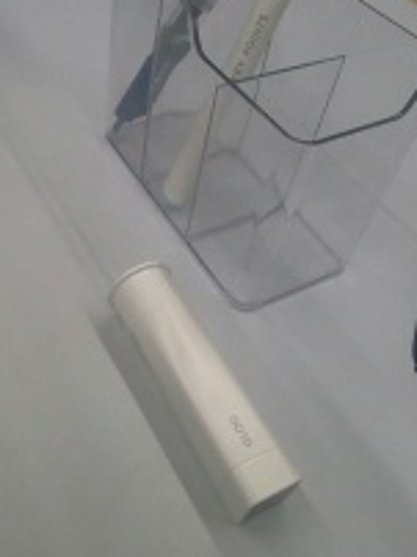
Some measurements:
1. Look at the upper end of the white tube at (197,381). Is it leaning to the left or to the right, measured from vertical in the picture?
Left.
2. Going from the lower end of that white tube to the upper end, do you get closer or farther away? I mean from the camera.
Farther away.
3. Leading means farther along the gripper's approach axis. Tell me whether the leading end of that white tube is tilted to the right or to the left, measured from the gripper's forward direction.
Left.
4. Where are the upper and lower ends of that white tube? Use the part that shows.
(129,272) and (273,503)
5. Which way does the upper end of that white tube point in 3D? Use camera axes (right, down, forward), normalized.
(-0.53, -0.75, 0.41)
